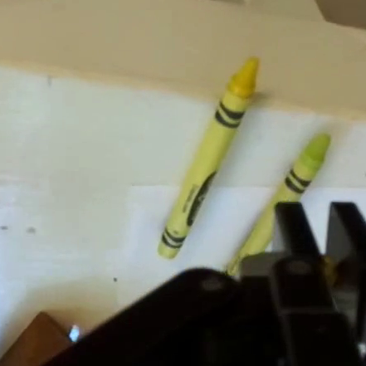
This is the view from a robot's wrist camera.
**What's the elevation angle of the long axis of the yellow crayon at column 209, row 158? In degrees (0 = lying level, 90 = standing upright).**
0°

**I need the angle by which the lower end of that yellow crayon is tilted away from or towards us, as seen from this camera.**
Away from us by 40°

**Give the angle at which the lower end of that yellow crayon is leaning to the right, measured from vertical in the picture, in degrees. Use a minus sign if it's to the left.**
-25

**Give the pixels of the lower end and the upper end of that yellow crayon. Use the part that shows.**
column 163, row 256 and column 254, row 58

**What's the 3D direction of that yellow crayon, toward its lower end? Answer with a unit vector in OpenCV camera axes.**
(-0.30, 0.69, 0.66)

